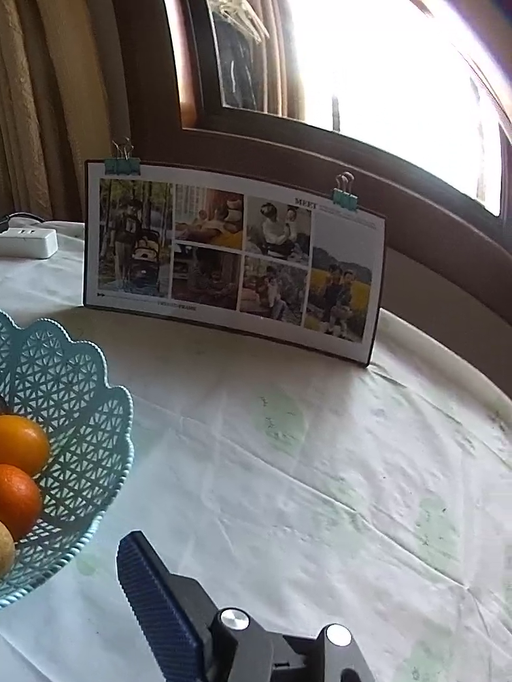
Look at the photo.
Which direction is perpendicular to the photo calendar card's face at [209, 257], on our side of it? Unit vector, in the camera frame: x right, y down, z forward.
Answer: (0.15, 0.21, -0.97)
